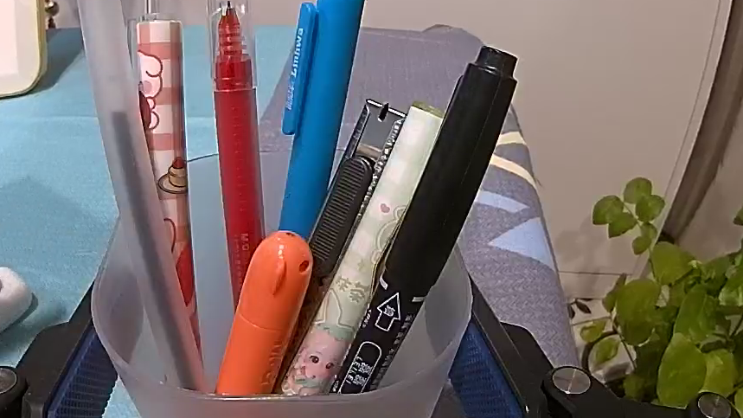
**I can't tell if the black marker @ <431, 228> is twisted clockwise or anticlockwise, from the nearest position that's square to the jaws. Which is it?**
Clockwise.

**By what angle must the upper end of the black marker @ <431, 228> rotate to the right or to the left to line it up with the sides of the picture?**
Turn it to the left by 24 deg.

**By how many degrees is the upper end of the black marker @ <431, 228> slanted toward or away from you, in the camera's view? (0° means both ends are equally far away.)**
Toward me by 21 deg.

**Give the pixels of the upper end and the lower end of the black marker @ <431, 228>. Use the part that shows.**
<501, 51> and <347, 398>

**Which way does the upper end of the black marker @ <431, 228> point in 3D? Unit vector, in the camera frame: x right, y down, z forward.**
x=0.35, y=-0.88, z=-0.33

